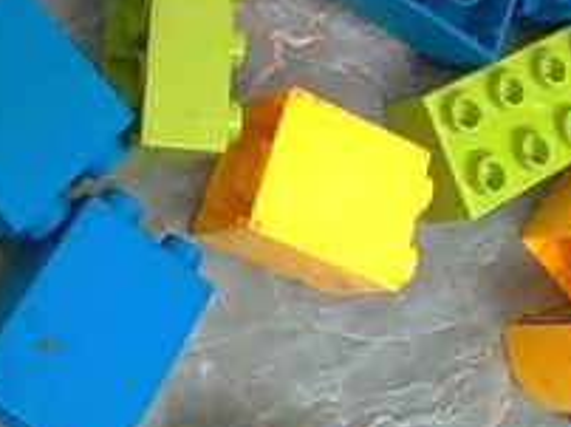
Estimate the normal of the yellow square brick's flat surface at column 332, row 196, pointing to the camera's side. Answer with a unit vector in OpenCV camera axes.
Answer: (0.45, -0.05, -0.89)
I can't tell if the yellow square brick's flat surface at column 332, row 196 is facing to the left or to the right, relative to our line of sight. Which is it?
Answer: right
